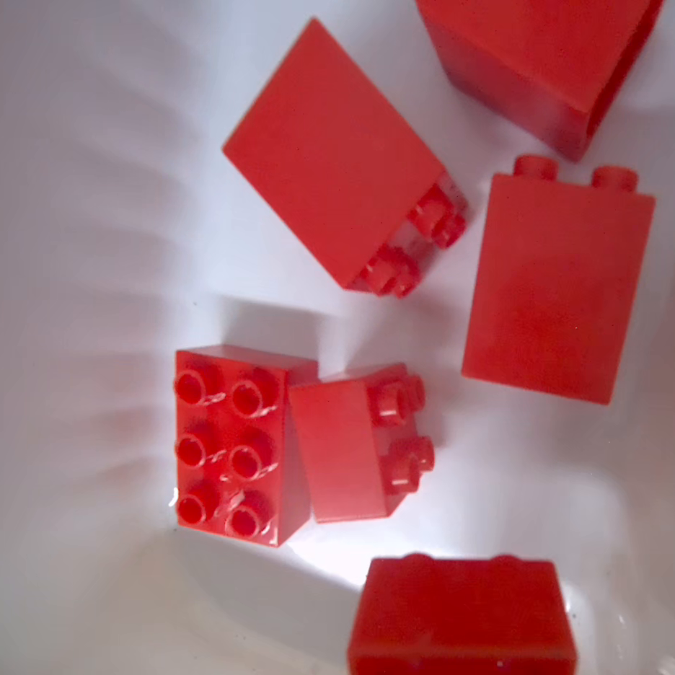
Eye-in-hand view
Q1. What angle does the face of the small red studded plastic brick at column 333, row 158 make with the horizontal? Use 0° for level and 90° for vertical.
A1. 1°

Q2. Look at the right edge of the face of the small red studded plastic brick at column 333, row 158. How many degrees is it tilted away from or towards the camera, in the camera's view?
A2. 24° towards the camera

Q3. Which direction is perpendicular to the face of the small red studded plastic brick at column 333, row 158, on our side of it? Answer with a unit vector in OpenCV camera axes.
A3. x=-0.40, y=0.06, z=-0.92

